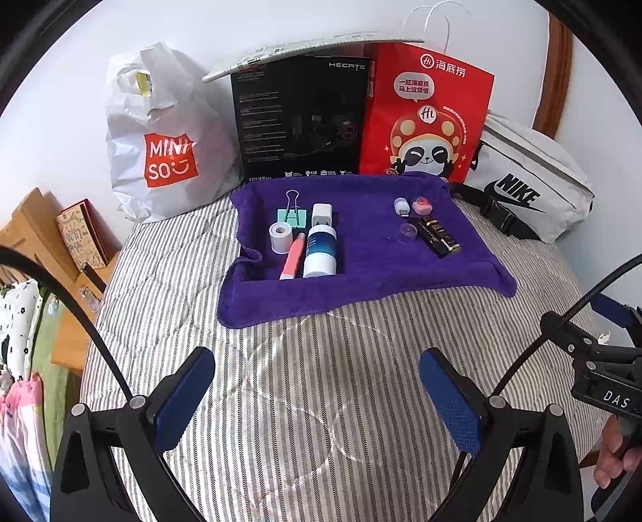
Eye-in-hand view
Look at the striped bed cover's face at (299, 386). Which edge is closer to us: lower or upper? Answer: Lower.
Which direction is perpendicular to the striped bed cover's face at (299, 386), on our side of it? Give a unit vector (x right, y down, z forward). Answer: (0.02, -0.66, -0.75)
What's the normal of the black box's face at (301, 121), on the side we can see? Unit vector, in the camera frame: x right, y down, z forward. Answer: (0.13, 0.74, -0.66)
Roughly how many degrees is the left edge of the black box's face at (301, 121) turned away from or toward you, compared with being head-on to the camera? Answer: Toward by 4 deg.
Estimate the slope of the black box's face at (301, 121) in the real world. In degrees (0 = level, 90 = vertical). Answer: 89 deg.
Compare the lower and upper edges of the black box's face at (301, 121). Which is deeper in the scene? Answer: Lower.
